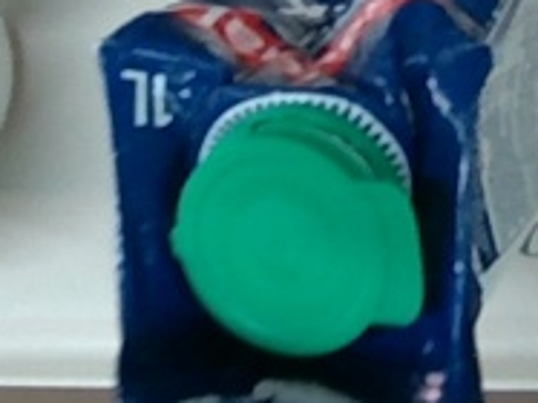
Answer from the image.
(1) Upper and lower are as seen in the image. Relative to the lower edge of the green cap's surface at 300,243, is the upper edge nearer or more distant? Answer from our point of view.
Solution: nearer
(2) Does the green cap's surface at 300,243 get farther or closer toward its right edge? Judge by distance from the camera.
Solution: closer
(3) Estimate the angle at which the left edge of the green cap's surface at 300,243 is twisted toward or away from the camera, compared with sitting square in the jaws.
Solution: 16 degrees away
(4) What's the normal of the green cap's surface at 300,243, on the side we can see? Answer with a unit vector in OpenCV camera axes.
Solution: [-0.36, 0.30, -0.88]
